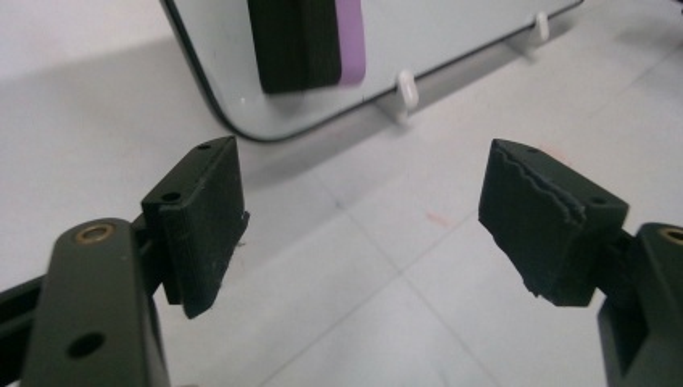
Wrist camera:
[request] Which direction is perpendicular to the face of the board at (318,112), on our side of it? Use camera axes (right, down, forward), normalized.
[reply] (0.57, 0.17, -0.80)
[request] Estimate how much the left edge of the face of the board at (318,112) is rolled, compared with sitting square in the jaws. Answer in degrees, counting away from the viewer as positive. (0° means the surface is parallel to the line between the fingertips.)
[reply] -35
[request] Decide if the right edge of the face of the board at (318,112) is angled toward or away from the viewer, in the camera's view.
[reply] away
